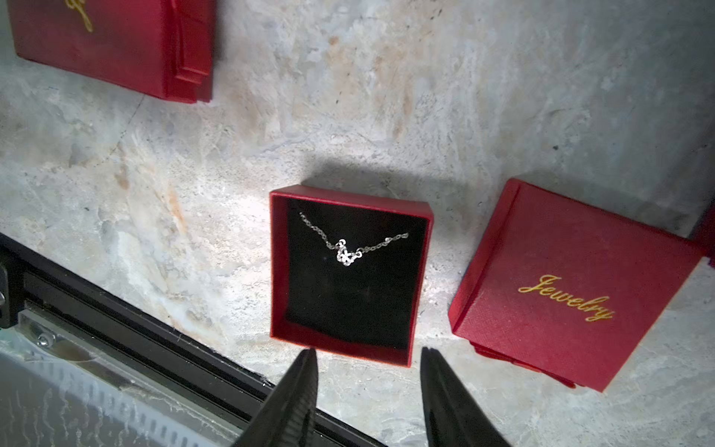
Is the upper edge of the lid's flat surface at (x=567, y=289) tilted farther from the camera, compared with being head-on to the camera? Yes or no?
No.

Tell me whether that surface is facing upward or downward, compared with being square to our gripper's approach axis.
Up.

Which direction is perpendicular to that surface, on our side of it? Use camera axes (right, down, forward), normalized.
(-0.18, 0.27, -0.95)

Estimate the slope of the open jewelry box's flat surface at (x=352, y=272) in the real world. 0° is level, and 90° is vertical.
1°.

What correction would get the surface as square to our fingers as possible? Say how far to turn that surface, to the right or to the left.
Turn it 8° right.

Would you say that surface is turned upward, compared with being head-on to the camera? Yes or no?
No.

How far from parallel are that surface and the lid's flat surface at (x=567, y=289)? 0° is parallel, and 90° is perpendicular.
1°.

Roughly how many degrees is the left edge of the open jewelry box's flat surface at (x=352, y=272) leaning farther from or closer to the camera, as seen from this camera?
12° farther.

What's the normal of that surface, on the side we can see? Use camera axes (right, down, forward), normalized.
(-0.16, 0.29, -0.94)

